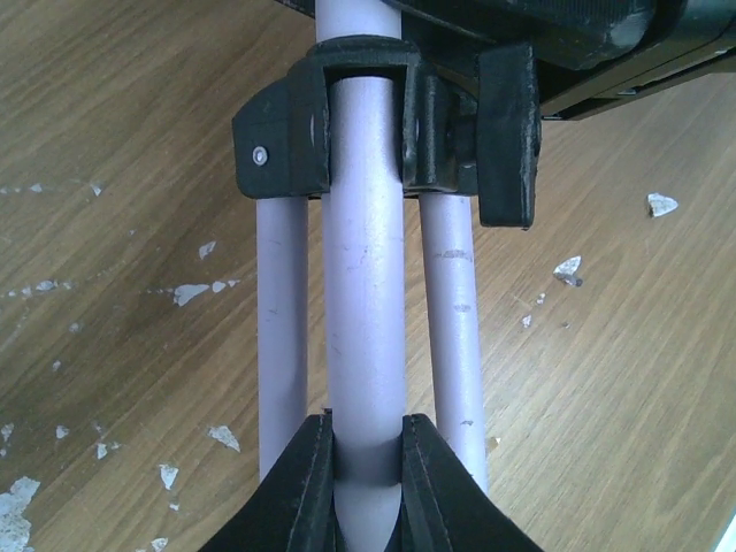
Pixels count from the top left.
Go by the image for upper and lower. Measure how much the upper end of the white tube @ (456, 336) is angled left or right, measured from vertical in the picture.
4 degrees left.
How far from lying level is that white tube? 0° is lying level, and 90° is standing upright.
6 degrees.
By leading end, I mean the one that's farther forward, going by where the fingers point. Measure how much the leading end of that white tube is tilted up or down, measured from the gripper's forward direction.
65 degrees up.
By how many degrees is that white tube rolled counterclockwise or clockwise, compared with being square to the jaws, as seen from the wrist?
4 degrees counterclockwise.
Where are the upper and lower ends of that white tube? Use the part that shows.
(445, 191) and (468, 492)
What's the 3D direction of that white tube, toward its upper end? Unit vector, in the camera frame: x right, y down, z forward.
[-0.08, -1.00, 0.00]
